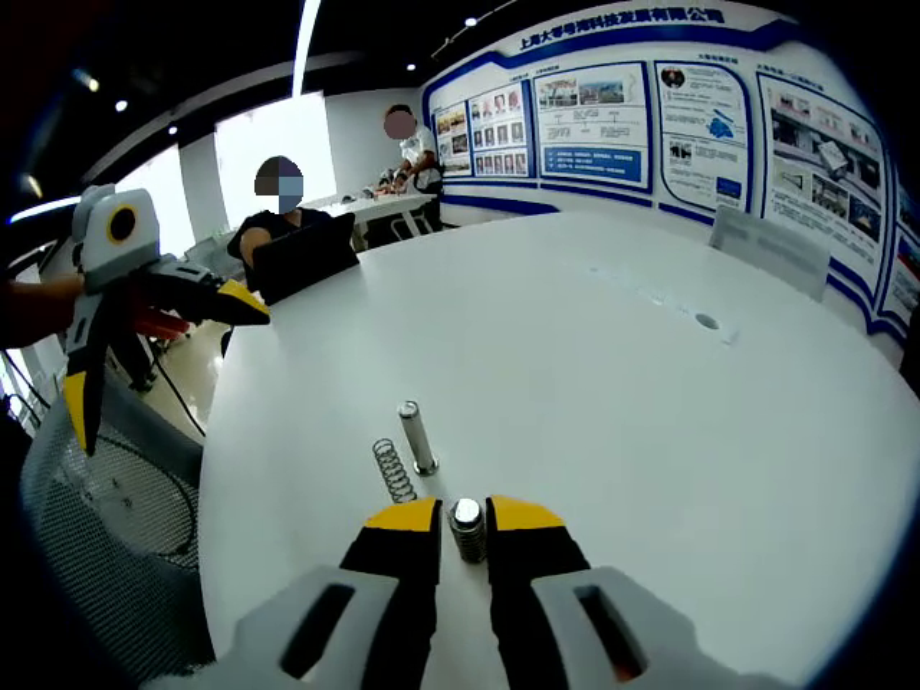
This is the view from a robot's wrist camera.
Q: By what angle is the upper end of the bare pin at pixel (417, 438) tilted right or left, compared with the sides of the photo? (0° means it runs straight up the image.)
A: Left by 19 degrees
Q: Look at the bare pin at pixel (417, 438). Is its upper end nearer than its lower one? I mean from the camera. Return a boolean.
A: True
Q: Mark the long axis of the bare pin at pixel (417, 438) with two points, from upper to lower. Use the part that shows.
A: (404, 401) and (430, 475)
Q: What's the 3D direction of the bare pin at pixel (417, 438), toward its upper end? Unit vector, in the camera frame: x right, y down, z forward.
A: x=-0.12, y=-0.83, z=-0.54
